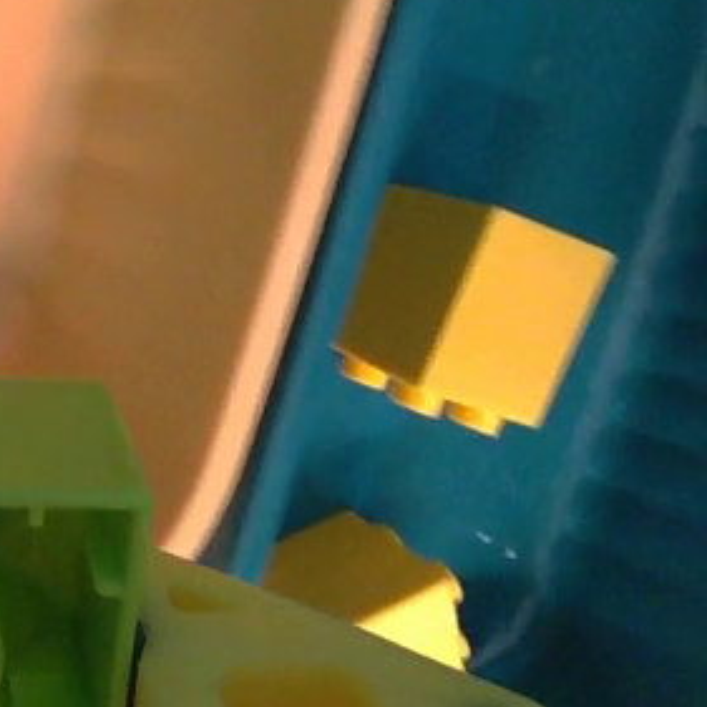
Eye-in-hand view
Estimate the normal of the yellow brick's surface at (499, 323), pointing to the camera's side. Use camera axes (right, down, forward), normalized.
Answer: x=0.59, y=0.30, z=-0.75
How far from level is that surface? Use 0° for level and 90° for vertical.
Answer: 3 deg
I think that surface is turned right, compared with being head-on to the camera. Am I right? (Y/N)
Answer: Y
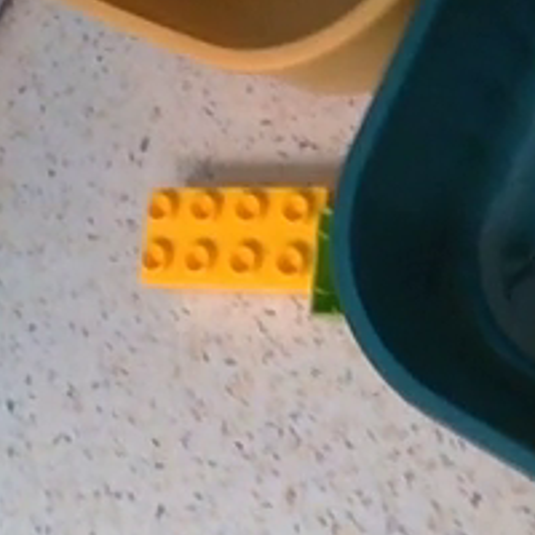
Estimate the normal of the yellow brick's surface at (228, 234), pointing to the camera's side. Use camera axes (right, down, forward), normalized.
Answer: x=-0.46, y=-0.19, z=-0.87
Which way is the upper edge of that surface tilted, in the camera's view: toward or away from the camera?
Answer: away from the camera
